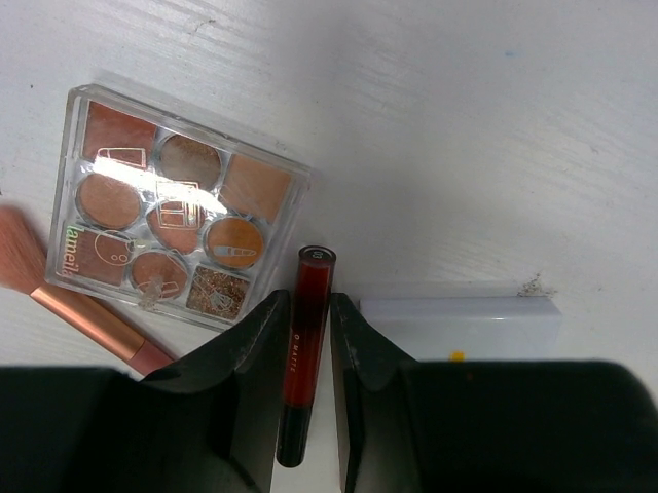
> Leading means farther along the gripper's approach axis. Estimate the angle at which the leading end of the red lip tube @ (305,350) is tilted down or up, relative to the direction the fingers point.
up by 68°
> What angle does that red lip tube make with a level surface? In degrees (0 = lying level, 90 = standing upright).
3°
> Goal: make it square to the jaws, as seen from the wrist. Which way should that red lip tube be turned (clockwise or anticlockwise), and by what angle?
turn it anticlockwise by 7°
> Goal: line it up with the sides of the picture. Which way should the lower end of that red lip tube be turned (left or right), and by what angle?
turn it right by 7°
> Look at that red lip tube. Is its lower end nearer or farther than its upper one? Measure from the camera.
farther
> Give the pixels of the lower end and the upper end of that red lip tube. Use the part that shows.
(290,467) and (317,245)
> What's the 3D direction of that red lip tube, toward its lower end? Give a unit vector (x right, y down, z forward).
x=-0.12, y=0.88, z=0.46
